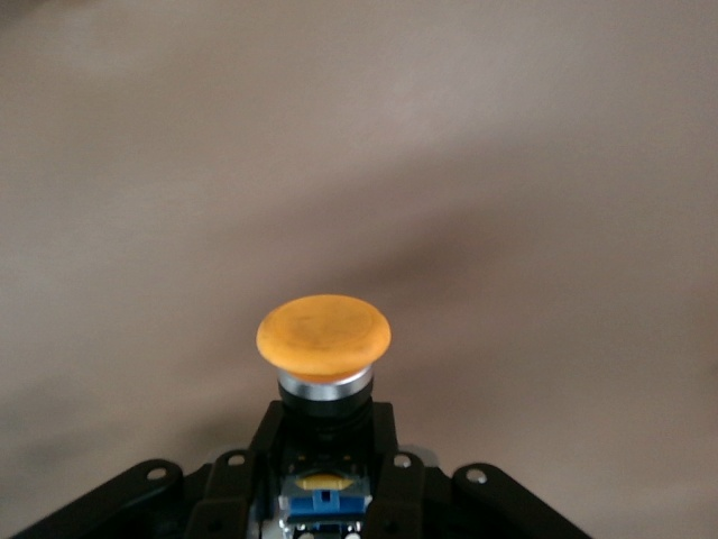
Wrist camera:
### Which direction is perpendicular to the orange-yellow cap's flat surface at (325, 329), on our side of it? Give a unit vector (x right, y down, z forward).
(0.02, -0.83, -0.56)

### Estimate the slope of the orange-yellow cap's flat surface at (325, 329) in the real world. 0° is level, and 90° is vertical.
74°.

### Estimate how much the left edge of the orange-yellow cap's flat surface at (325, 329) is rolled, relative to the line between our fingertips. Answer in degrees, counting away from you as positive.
-1

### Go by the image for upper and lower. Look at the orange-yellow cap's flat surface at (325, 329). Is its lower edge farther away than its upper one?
No.

